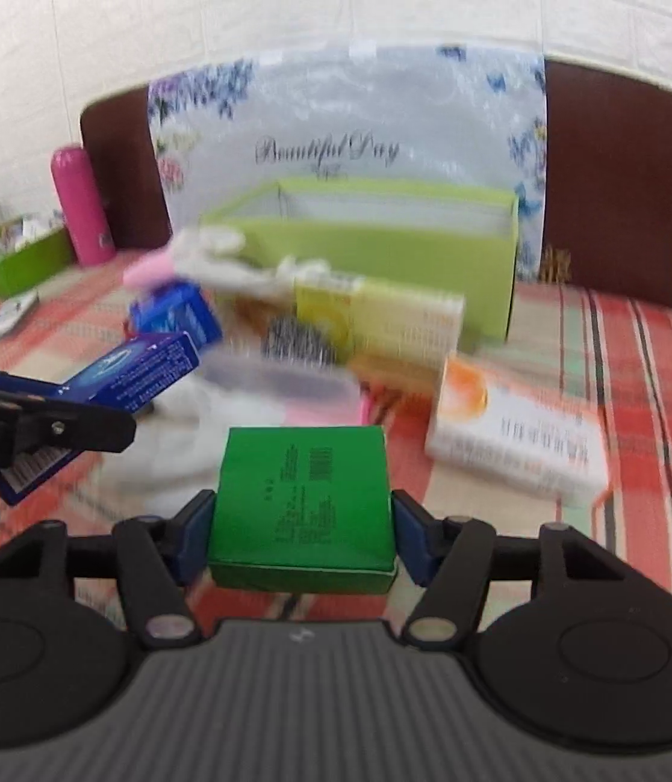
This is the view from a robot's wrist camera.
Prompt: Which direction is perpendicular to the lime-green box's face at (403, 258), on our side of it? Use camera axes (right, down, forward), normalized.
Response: (-0.36, 0.60, -0.71)

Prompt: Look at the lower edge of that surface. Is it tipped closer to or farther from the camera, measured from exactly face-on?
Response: farther

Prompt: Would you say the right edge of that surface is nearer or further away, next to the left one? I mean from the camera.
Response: nearer

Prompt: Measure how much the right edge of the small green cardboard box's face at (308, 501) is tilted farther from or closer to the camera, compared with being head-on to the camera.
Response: closer by 3°

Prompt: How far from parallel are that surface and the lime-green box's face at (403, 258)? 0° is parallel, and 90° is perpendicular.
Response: 86°

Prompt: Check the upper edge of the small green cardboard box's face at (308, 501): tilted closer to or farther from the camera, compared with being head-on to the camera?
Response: farther

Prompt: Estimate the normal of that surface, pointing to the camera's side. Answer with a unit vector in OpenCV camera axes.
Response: (0.00, -0.72, -0.69)

